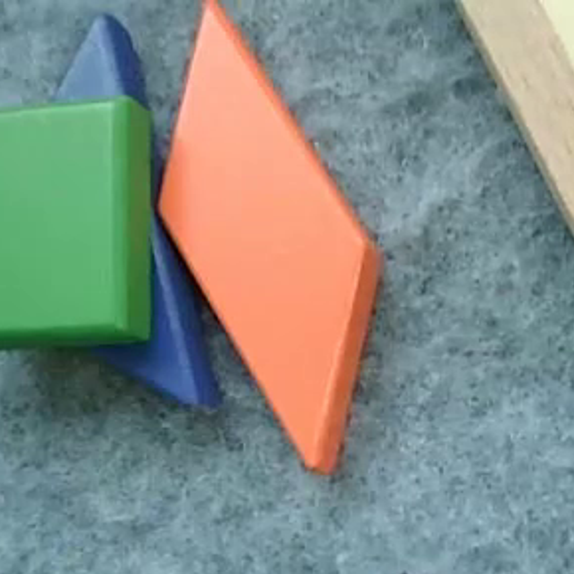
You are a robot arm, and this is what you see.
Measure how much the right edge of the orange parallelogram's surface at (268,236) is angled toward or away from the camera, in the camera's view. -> Toward the camera by 25°.
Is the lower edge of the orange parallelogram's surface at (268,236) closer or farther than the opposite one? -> Closer.
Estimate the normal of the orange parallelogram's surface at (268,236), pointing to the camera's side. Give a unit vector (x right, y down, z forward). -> x=-0.39, y=-0.24, z=-0.89
